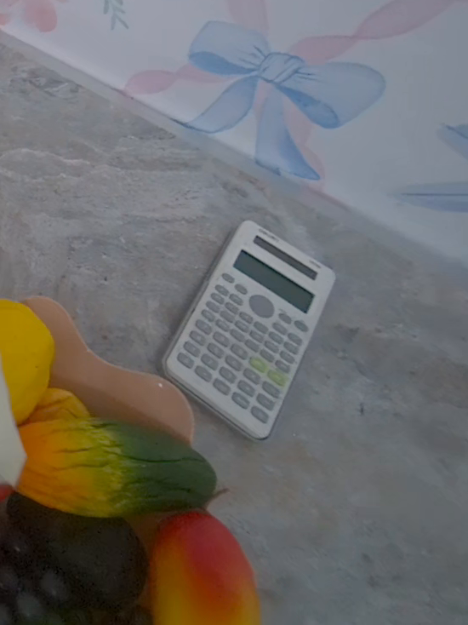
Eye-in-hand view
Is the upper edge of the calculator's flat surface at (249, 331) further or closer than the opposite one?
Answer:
further
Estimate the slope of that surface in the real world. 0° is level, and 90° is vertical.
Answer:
0°
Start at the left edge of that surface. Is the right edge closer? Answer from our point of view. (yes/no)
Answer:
no
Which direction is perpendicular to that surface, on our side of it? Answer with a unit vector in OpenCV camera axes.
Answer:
[0.52, -0.42, -0.74]
